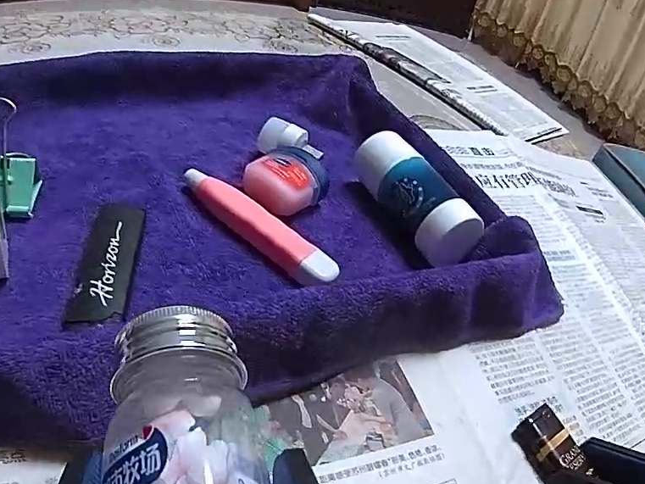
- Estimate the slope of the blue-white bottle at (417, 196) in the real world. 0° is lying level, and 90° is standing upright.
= 2°
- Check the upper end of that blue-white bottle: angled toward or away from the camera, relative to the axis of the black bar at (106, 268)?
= toward
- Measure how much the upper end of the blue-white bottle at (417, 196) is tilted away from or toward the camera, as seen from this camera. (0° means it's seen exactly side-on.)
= 31° away
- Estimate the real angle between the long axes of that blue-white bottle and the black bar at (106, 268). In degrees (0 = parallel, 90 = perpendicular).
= 26°
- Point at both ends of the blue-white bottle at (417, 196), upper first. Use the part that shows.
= (364, 139) and (467, 256)
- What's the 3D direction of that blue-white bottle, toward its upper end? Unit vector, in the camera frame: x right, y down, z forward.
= (-0.48, -0.69, 0.54)
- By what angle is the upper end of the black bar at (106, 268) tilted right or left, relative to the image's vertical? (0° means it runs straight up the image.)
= 17° right
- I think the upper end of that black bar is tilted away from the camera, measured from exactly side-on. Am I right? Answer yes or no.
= yes
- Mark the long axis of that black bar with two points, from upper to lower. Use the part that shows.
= (126, 204) and (88, 332)
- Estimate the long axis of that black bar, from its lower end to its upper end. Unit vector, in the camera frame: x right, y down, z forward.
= (-0.08, -0.64, 0.76)
